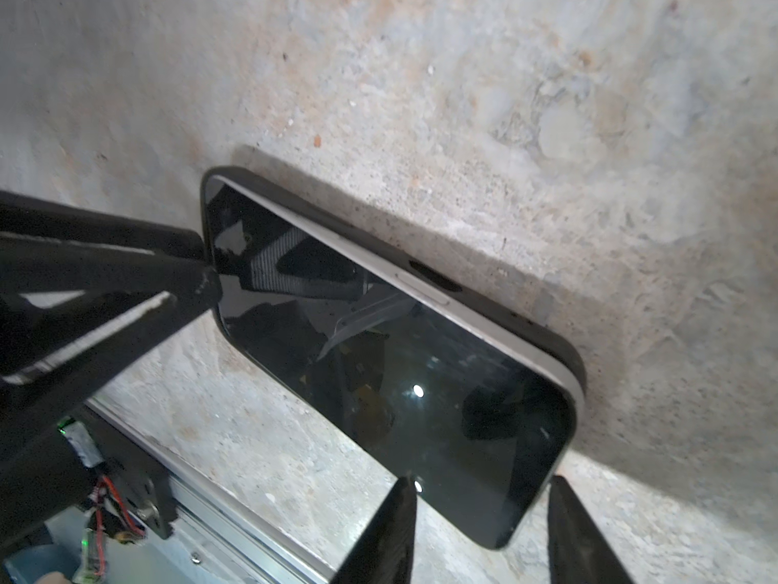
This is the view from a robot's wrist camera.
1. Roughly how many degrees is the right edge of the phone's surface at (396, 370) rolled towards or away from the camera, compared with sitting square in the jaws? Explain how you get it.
Normal (right, down, forward): x=-0.63, y=0.30, z=-0.72
Line between the fingertips: x=0.97, y=-0.01, z=-0.23
Result: 27 degrees towards
